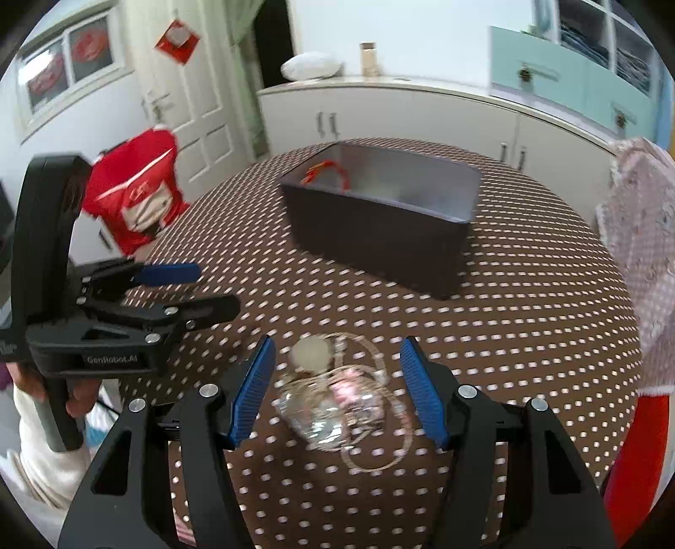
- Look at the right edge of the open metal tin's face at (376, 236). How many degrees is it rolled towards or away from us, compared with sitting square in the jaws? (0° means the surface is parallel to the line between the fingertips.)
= towards by 30 degrees
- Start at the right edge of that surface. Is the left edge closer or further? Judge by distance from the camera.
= further
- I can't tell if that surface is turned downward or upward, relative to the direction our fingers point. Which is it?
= down
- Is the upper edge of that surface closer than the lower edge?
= yes
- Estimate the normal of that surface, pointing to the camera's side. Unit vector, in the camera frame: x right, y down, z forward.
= (-0.50, 0.66, -0.56)
